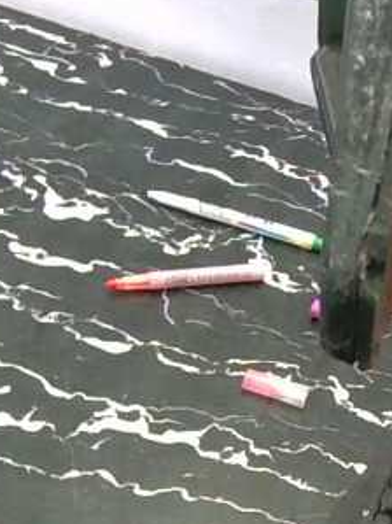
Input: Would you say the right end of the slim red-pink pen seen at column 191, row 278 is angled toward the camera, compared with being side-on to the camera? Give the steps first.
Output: Ends: right column 272, row 272; left column 105, row 285
Axis, left to right (right, down, forward): x=0.98, y=-0.09, z=0.20
Result: nope
